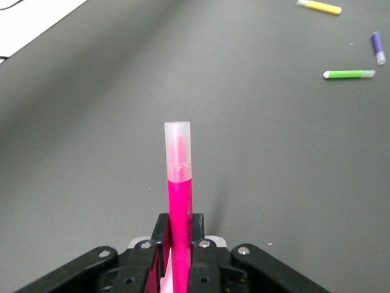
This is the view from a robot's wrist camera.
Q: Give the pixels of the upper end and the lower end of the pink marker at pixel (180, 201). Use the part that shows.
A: (178, 122) and (182, 292)
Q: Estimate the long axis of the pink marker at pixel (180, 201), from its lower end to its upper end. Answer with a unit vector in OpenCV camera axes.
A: [-0.01, -0.99, -0.12]
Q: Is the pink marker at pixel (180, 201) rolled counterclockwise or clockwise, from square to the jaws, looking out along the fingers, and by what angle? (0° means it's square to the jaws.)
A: 0°.
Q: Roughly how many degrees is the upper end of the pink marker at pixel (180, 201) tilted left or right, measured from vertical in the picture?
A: 1° left.
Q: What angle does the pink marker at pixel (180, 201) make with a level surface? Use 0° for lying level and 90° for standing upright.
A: 39°.
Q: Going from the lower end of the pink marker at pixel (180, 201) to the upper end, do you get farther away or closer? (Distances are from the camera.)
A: Closer.
